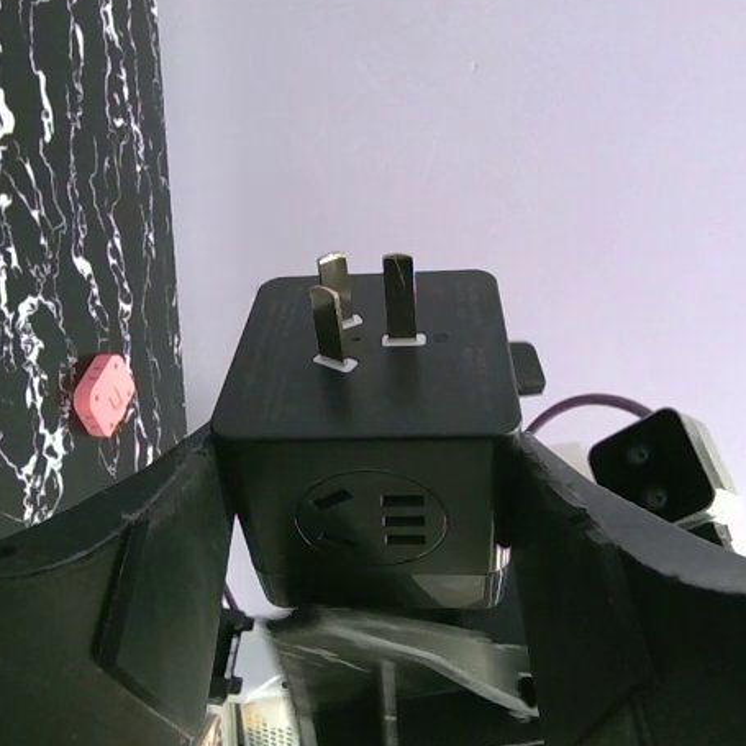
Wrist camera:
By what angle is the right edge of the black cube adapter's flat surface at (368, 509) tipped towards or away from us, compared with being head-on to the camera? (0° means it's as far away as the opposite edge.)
7 degrees towards.
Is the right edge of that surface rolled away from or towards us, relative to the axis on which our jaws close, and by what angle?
3 degrees towards.
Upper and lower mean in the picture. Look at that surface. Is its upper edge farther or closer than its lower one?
Closer.
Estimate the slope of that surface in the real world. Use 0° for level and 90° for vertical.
87 degrees.
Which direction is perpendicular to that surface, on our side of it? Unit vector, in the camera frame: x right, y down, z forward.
x=-0.07, y=0.60, z=-0.80
